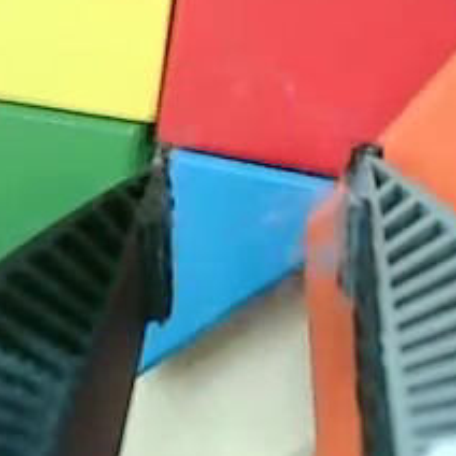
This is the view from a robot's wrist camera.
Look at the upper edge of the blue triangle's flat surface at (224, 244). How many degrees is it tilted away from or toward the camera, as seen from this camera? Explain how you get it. Normal (right, down, forward): (-0.18, 0.21, -0.96)
Result: 13 degrees toward the camera
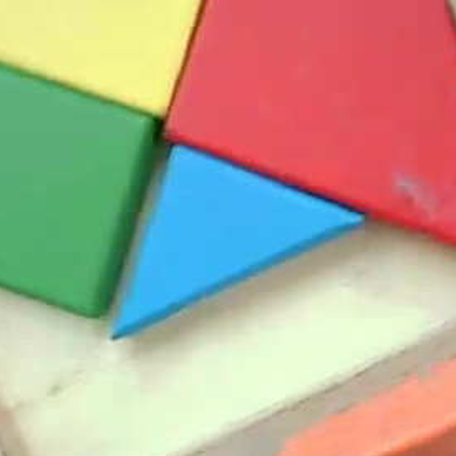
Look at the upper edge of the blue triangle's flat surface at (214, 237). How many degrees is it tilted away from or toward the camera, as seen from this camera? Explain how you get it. Normal (right, down, forward): (-0.17, -0.04, -0.98)
Result: 2 degrees away from the camera
